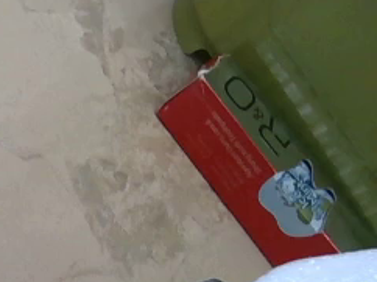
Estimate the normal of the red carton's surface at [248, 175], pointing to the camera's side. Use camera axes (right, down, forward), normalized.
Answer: [-0.32, 0.34, -0.88]
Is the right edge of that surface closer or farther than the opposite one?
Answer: Closer
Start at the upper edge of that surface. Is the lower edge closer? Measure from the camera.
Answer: No
